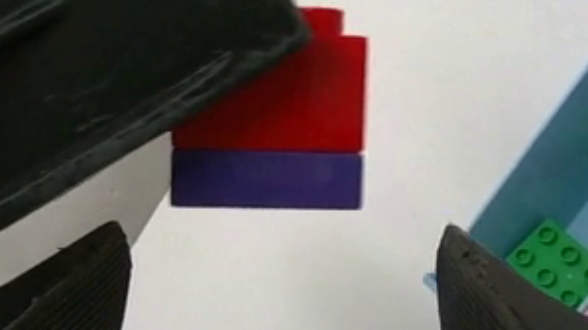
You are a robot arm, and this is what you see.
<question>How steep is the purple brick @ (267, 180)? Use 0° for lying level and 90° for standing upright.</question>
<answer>53°</answer>
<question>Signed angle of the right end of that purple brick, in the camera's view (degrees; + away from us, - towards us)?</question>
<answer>6</answer>
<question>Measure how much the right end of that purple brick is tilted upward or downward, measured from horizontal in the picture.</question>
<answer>Down by 2°</answer>
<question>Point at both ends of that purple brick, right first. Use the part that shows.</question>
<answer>(362, 183) and (172, 177)</answer>
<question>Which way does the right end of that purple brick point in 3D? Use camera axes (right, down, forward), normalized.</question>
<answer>x=0.99, y=0.03, z=0.13</answer>
